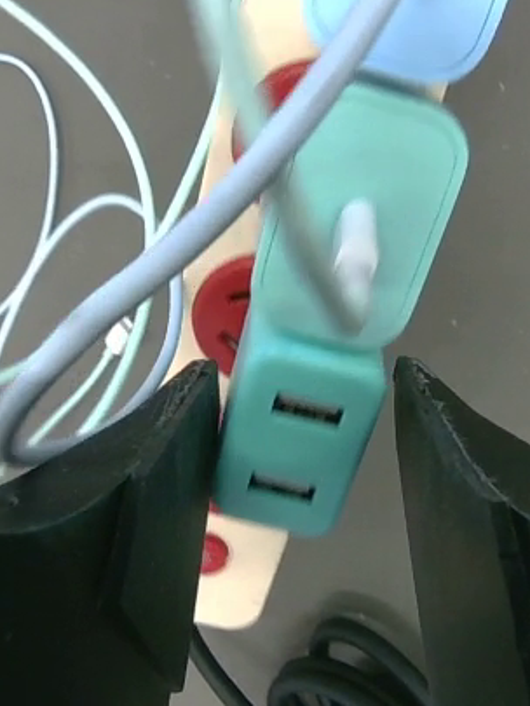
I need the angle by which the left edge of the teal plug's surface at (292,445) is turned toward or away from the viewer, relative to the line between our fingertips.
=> 4° away from the viewer.
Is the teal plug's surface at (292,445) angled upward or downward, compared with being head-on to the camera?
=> Downward.
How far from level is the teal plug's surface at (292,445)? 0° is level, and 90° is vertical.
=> 30°.
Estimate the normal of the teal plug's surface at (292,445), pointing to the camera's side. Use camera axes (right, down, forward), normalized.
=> x=-0.14, y=0.48, z=-0.86
